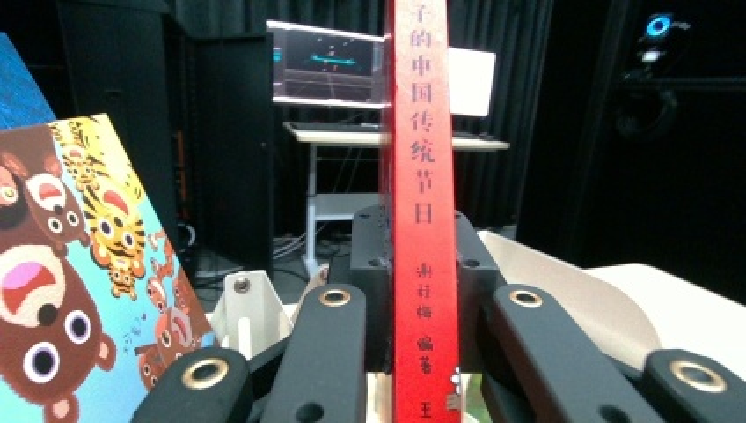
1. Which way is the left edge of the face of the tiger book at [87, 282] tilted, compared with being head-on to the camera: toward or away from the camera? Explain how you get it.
Normal (right, down, forward): (0.95, -0.30, 0.09)
Result: toward the camera
